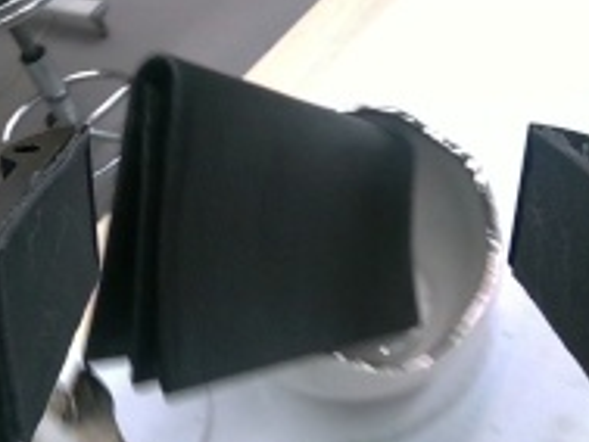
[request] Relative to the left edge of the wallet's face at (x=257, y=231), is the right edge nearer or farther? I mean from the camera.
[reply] farther
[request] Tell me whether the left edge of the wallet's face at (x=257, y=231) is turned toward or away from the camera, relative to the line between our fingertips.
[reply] toward
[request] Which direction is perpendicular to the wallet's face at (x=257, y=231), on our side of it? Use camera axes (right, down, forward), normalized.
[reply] (0.83, 0.09, -0.55)
